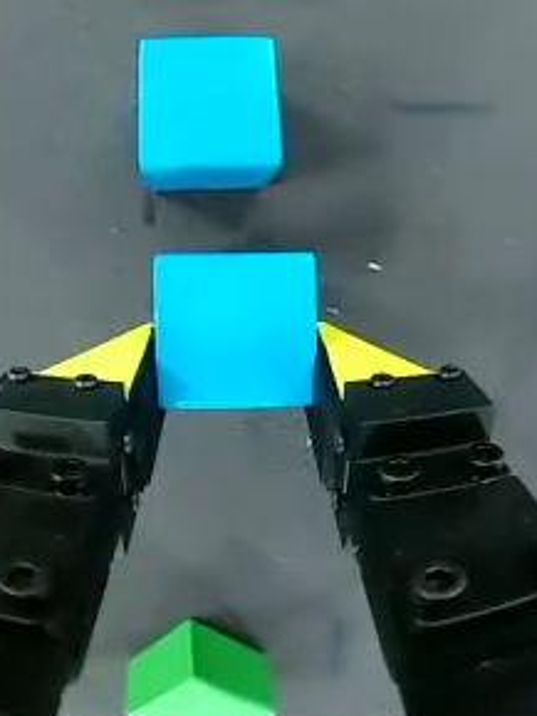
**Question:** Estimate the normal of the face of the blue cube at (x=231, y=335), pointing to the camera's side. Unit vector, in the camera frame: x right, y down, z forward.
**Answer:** x=0.07, y=0.10, z=-0.99

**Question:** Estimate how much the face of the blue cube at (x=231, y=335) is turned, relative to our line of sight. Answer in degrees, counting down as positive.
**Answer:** 3

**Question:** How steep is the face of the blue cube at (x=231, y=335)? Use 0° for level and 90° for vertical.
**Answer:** 6°

